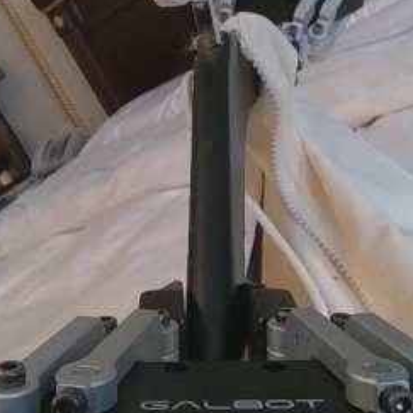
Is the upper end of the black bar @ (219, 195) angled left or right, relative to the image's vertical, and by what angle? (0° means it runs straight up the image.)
3° right
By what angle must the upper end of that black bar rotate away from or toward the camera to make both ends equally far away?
turn it 40° toward the camera
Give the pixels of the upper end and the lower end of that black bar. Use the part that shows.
(228, 35) and (210, 360)
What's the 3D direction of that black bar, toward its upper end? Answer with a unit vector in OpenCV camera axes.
x=0.06, y=-0.81, z=0.59
